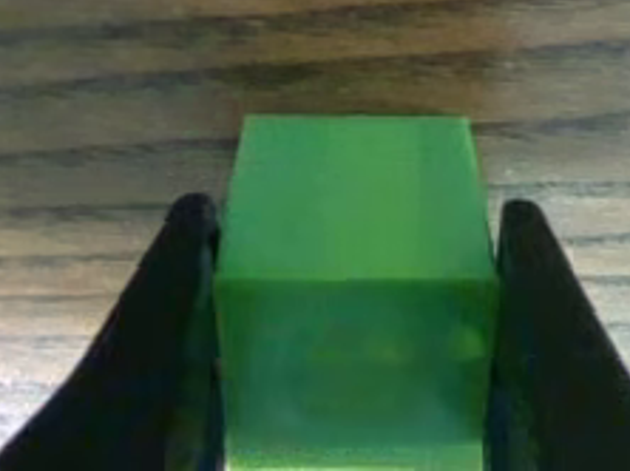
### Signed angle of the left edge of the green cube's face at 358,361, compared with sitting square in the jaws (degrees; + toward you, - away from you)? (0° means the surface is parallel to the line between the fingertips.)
0

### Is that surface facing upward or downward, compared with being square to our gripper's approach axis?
up

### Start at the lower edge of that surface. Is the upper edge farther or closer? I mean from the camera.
closer

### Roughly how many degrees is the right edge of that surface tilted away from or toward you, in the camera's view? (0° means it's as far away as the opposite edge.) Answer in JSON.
{"direction": "none", "degrees": 0}

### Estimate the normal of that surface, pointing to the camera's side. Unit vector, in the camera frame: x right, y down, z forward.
x=-0.04, y=0.52, z=-0.85

